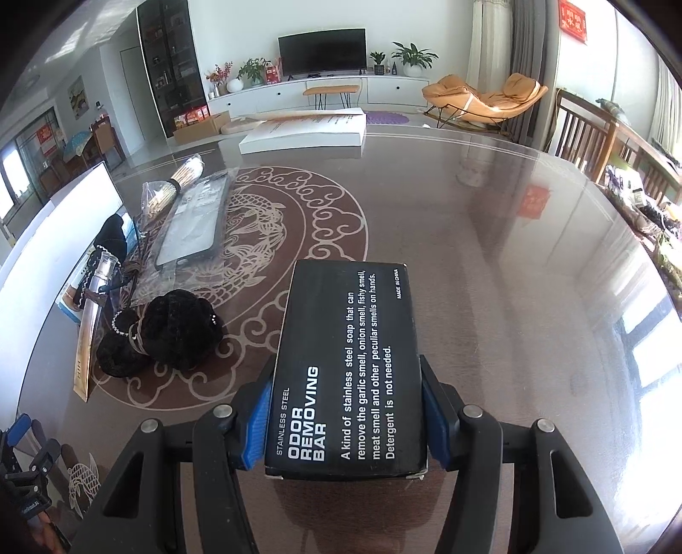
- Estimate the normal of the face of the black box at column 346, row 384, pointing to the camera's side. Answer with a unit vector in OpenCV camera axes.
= [0.02, -0.69, -0.73]
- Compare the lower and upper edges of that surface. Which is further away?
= Upper
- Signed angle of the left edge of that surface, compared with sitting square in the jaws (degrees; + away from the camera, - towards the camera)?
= -1
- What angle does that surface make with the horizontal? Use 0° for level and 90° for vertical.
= 5 degrees
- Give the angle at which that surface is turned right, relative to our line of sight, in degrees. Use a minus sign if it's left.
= 2
